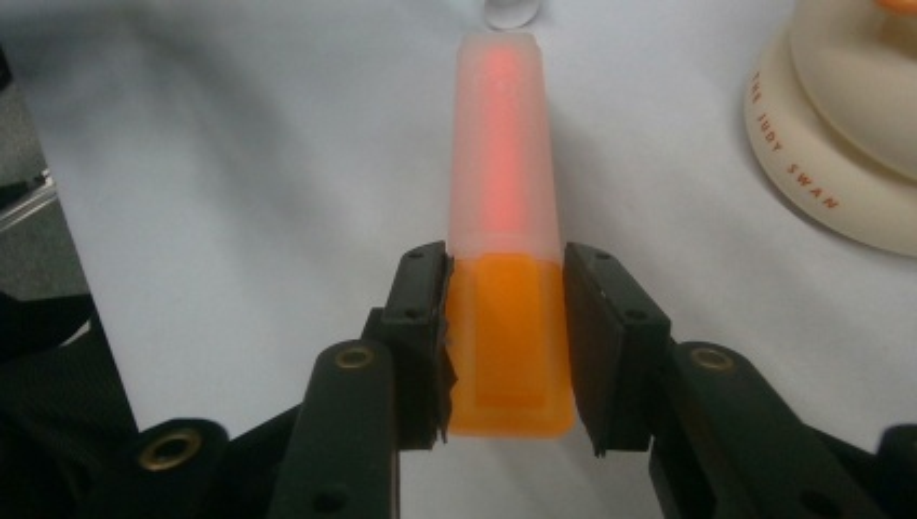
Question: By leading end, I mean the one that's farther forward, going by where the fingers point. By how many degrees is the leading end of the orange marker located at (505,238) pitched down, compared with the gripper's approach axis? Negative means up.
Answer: -42

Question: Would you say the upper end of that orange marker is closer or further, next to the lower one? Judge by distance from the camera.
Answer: further

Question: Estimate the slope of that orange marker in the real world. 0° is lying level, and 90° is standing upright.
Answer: 8 degrees

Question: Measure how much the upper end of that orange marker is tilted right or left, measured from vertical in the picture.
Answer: 3 degrees left

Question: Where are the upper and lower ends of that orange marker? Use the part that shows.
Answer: (494,33) and (516,436)

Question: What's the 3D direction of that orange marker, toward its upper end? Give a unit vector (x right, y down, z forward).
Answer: [0.00, -0.87, 0.50]

